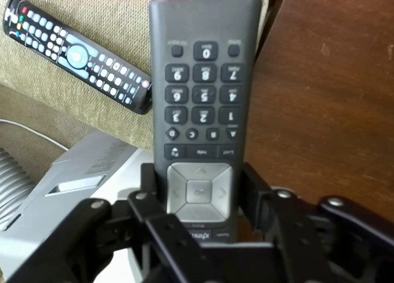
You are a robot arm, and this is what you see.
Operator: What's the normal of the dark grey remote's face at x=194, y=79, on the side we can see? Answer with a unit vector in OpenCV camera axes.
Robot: (0.07, 0.32, -0.94)
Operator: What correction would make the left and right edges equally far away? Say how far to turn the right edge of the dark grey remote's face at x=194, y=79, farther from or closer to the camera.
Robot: Turn it closer to the camera by 4 degrees.
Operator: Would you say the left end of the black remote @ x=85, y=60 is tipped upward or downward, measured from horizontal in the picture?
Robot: Upward.
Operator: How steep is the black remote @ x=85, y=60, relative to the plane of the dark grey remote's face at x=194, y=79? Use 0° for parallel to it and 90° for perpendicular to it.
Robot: 2 degrees.
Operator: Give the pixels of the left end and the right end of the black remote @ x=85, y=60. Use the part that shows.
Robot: x=3, y=11 and x=154, y=101
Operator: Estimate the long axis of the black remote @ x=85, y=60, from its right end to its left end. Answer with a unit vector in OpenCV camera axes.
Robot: (-0.84, -0.51, -0.21)
